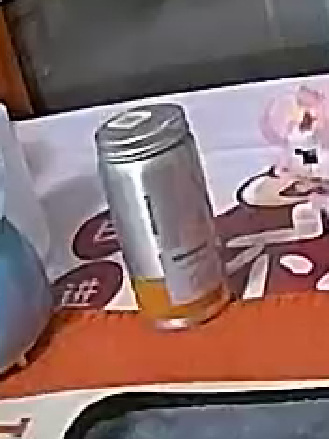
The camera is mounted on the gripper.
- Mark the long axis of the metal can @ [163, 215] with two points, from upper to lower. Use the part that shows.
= [131, 107] and [197, 323]
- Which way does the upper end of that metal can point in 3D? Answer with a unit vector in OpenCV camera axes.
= (-0.30, -0.89, -0.34)
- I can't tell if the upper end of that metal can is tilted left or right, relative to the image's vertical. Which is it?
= left
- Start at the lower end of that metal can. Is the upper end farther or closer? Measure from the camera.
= closer
